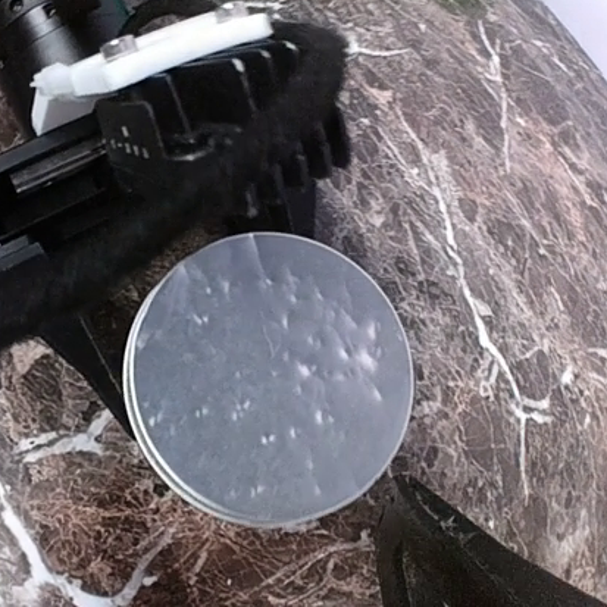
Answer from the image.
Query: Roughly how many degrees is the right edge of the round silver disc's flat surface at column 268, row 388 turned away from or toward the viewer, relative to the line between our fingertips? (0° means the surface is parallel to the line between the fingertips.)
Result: away by 5°
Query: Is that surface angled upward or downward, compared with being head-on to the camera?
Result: up
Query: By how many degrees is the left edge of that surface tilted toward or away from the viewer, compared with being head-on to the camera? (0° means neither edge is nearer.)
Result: toward by 15°
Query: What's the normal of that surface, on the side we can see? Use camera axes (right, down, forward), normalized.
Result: x=0.32, y=-0.33, z=-0.89
